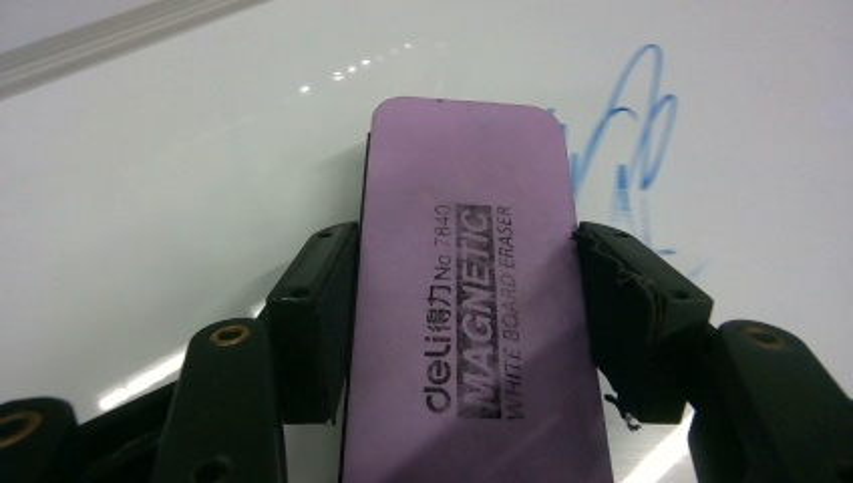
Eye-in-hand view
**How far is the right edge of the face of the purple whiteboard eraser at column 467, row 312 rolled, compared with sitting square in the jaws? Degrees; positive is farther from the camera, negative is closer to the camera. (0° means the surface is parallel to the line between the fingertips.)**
4

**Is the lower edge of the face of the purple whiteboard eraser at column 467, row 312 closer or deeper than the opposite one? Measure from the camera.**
Closer

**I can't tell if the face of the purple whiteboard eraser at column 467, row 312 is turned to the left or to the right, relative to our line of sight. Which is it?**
To the right

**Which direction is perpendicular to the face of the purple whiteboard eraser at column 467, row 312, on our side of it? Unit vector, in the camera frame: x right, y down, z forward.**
x=0.07, y=-0.40, z=-0.92

